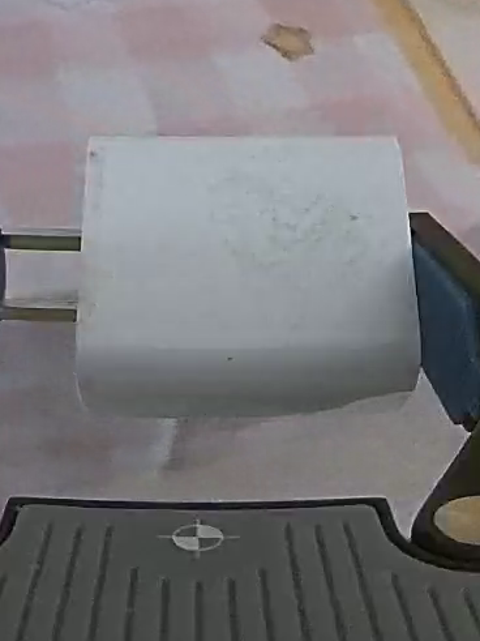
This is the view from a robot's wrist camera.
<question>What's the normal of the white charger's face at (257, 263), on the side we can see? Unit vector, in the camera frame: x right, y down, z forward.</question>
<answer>x=0.01, y=-0.36, z=-0.93</answer>
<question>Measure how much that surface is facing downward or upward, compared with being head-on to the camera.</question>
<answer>24 degrees up</answer>
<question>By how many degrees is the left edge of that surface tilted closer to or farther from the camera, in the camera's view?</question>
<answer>1 degree closer</answer>
